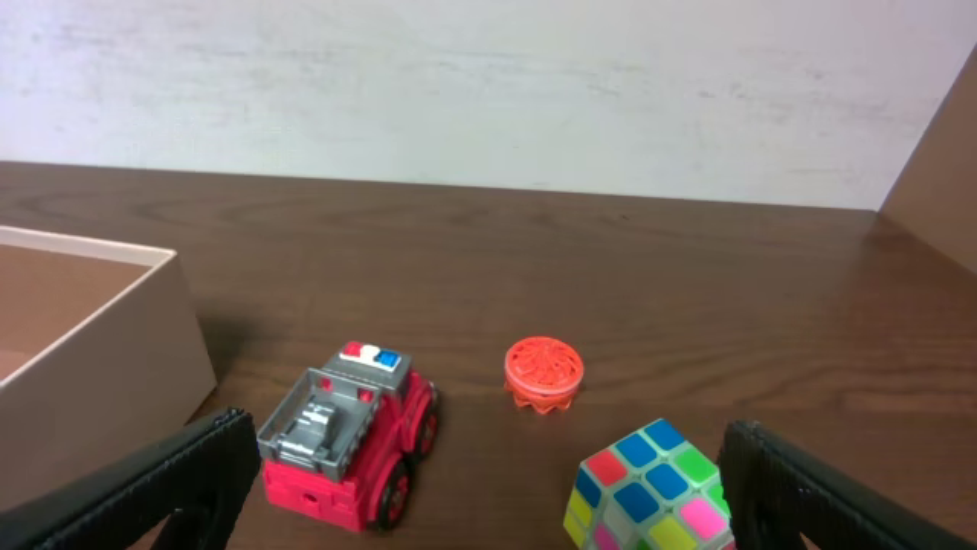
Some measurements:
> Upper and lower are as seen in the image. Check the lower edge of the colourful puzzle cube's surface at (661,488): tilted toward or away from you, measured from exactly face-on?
toward
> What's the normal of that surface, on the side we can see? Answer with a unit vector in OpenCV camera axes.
x=0.07, y=-0.83, z=-0.55
